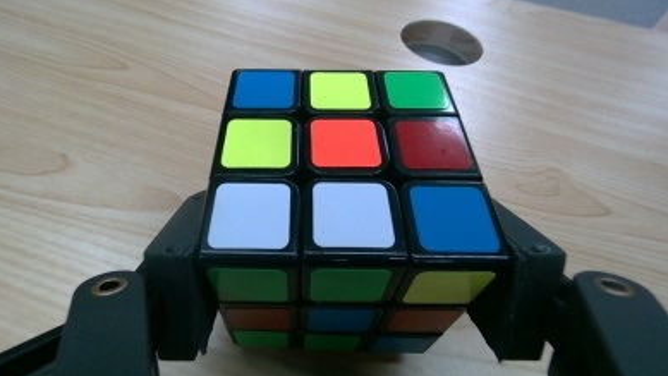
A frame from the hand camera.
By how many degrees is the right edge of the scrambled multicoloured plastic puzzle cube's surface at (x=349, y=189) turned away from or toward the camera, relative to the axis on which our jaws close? 0°.
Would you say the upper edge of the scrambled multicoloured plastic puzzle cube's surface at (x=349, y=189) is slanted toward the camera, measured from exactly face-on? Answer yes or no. No.
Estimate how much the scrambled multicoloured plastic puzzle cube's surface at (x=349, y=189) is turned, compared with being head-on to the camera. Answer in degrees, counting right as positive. 7
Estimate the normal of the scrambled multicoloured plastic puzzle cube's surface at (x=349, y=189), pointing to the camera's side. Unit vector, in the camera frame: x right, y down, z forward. x=0.07, y=-0.59, z=-0.81
